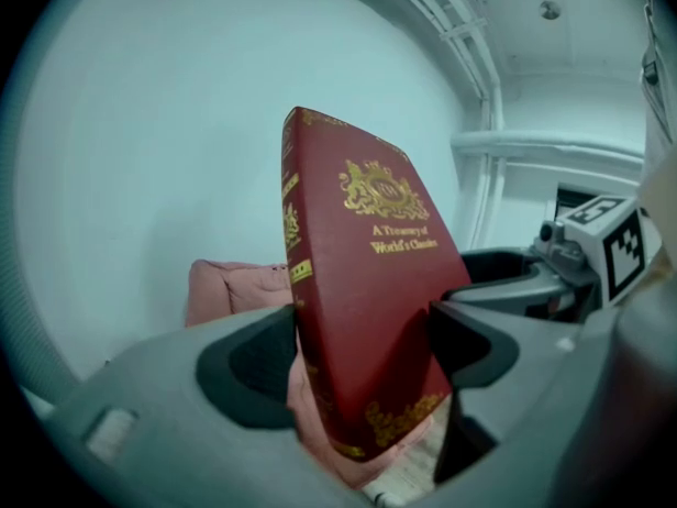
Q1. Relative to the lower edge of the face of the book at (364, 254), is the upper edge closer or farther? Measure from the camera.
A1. Farther.

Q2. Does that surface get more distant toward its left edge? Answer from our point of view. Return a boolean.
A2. False

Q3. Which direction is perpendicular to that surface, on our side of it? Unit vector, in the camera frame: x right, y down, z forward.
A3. [0.43, -0.33, -0.84]

